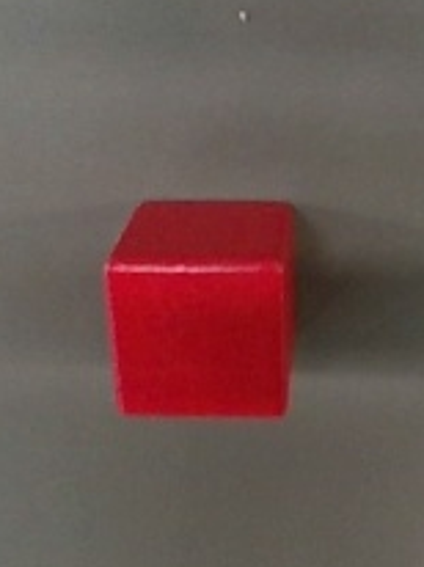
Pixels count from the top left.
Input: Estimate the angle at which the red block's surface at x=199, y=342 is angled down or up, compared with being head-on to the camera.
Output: 27° down
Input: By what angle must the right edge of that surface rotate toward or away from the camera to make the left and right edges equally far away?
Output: turn it 8° away from the camera
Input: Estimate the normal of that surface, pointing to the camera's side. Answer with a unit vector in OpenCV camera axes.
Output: [-0.11, 0.41, -0.91]
